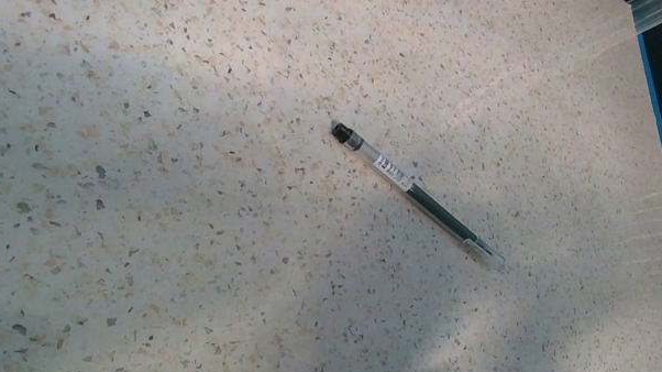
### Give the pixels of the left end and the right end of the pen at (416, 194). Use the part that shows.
(332, 122) and (503, 268)

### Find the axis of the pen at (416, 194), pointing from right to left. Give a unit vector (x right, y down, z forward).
x=-0.73, y=-0.55, z=-0.40

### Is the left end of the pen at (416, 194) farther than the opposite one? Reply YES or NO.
NO

